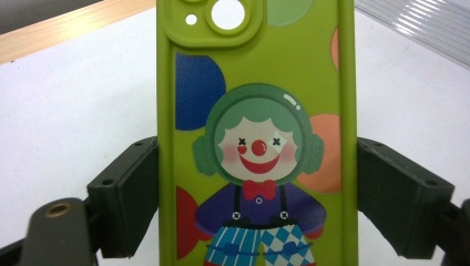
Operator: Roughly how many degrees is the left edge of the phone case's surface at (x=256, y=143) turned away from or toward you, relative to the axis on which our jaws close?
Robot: away by 1°
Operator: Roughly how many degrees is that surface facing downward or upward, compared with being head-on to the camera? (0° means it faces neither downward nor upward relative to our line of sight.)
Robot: down by 5°
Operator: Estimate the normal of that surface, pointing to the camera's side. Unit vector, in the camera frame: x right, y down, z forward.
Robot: (-0.02, 0.04, -1.00)
